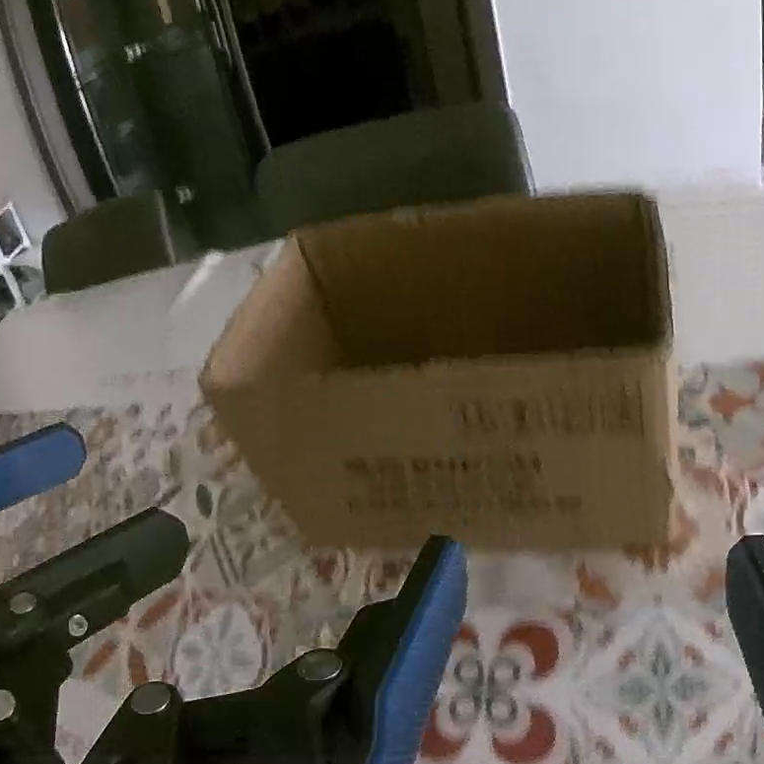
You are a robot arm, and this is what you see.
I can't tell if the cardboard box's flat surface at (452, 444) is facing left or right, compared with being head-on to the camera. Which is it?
left
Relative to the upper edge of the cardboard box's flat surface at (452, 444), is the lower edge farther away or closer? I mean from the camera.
farther away
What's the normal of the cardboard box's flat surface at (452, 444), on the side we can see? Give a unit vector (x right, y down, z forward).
x=-0.27, y=0.71, z=-0.66
